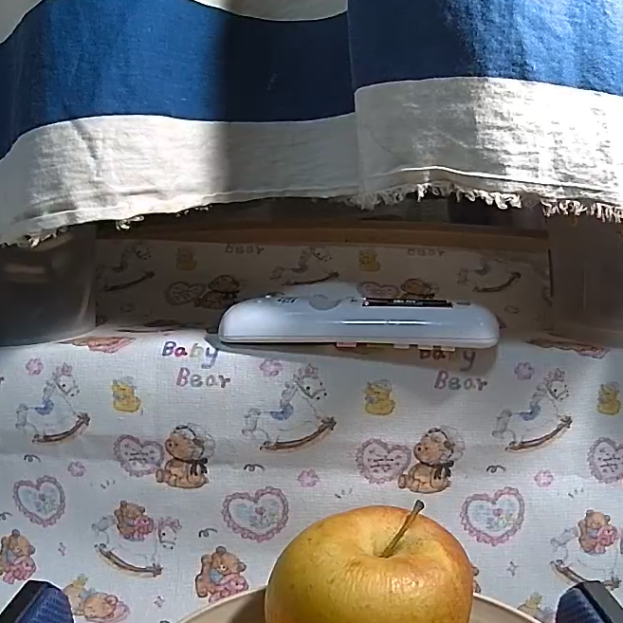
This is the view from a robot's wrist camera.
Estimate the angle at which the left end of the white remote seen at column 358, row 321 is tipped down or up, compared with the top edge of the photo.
2° up.

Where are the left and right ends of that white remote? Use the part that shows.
column 218, row 319 and column 498, row 327

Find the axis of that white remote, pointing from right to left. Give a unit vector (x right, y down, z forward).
x=-0.98, y=-0.02, z=0.17

